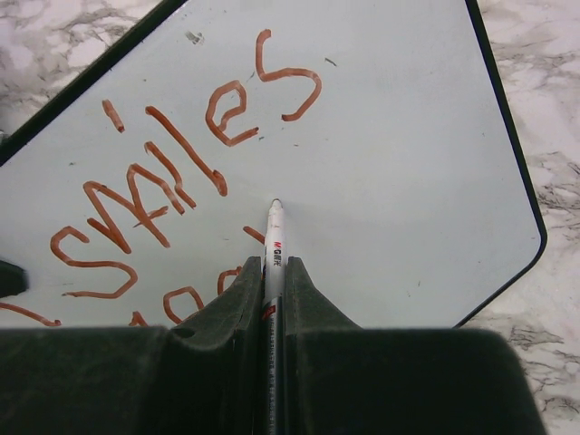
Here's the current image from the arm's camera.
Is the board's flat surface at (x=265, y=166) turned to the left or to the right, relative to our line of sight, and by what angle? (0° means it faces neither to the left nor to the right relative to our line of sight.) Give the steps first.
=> Normal (right, down, forward): (0.31, 0.41, -0.86)
Result: 15 degrees right
